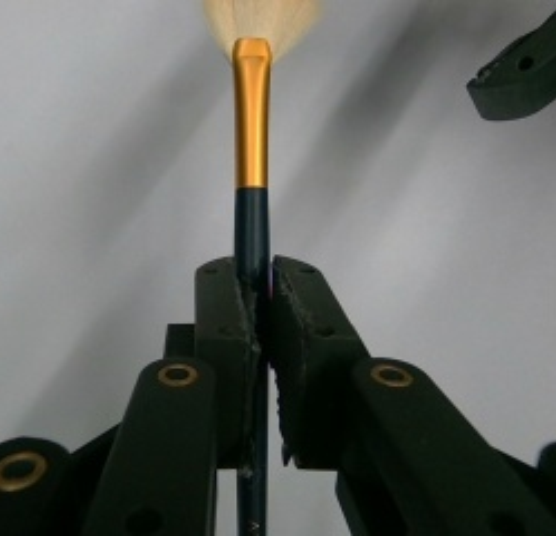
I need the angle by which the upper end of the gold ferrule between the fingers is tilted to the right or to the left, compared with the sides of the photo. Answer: Right by 1 degree.
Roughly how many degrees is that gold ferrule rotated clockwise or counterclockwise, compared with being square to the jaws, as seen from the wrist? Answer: CW by 1 degree.
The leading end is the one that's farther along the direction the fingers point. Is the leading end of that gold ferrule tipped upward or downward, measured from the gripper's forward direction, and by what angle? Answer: Up by 70 degrees.
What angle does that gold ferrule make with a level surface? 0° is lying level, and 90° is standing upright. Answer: 15 degrees.
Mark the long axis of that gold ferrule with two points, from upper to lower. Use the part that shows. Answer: (253, 38) and (250, 186)
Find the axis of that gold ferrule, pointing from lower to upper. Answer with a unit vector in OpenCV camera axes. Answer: [0.02, -1.00, 0.04]
